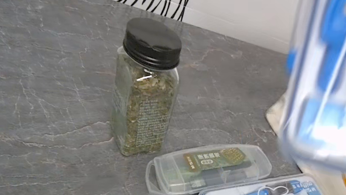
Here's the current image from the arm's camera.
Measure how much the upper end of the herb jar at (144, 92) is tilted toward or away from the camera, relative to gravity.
away from the camera by 4°
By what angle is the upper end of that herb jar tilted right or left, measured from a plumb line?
left by 2°
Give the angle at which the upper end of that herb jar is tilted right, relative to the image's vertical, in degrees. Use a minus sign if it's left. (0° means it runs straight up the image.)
8
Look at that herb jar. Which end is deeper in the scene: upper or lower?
the lower end
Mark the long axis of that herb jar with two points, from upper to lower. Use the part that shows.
(154, 20) and (135, 157)
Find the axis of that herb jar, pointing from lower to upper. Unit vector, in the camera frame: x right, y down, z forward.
[0.22, -0.83, -0.52]
